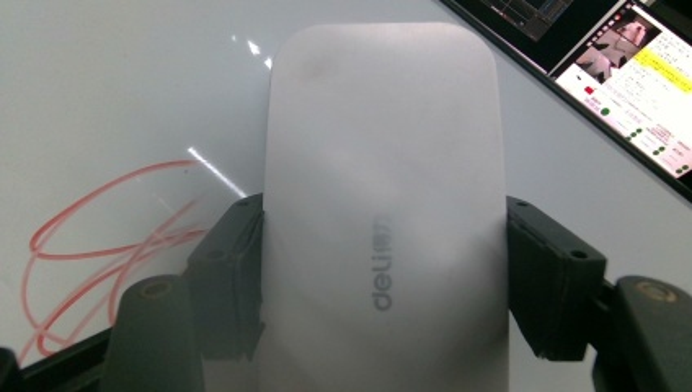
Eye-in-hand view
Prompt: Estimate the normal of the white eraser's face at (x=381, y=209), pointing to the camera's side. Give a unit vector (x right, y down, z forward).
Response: (-0.03, -0.15, -0.99)

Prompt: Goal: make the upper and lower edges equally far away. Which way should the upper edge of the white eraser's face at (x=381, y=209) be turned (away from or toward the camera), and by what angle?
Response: turn it toward the camera by 7 deg

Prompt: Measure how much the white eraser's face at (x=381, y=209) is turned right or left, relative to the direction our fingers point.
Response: left by 2 deg

